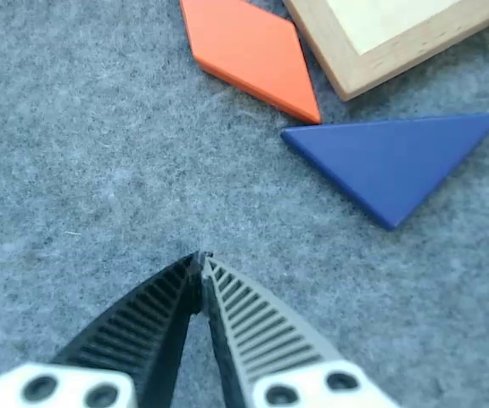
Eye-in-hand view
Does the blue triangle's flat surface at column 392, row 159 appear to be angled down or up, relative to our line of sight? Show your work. Normal (right, down, forward): [-0.11, -0.07, -0.99]
Result: up
